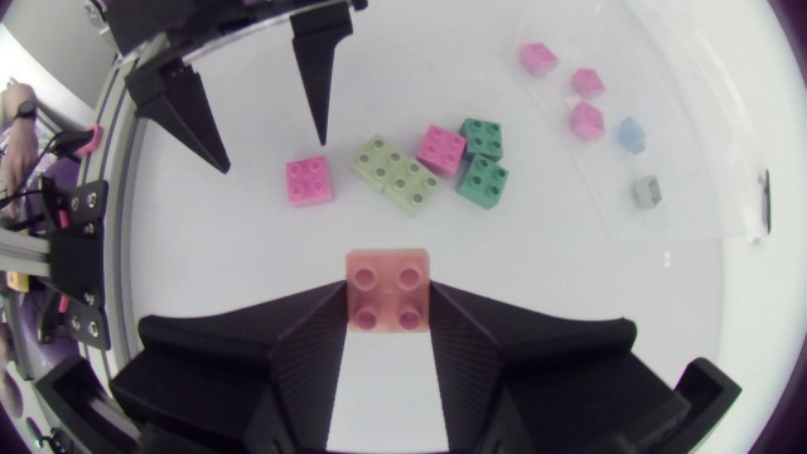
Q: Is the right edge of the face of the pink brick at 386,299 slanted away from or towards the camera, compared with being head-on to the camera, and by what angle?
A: away from the camera by 2°
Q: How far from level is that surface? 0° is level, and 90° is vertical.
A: 7°
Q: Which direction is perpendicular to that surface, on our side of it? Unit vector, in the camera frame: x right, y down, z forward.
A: [0.10, -0.04, -0.99]
